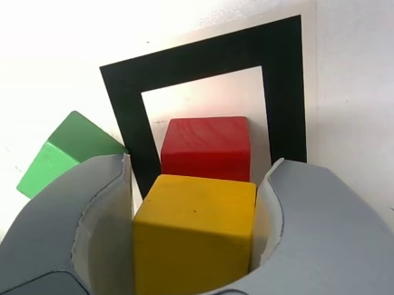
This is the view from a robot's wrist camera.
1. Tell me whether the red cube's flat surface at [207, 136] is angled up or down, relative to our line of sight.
up
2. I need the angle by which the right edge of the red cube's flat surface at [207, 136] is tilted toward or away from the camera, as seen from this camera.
toward by 6°
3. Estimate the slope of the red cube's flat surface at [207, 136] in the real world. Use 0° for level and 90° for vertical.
89°
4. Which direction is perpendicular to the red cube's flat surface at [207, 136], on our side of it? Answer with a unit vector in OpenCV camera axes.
(-0.06, -0.89, -0.44)
